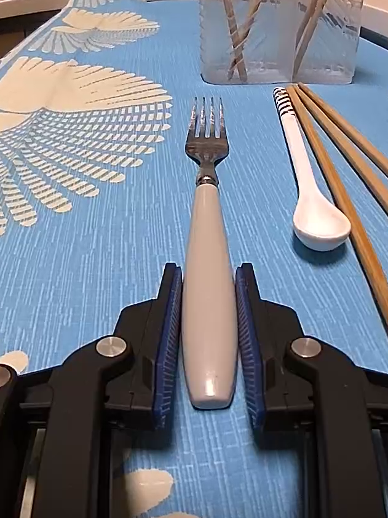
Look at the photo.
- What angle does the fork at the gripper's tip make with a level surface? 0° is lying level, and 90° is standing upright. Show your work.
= Ends: lower (211, 410); upper (207, 97)
Axis, upper to lower (right, down, forward): x=-0.02, y=0.67, z=-0.74
Up: x=0.00, y=-0.70, z=-0.72
Result: 3°
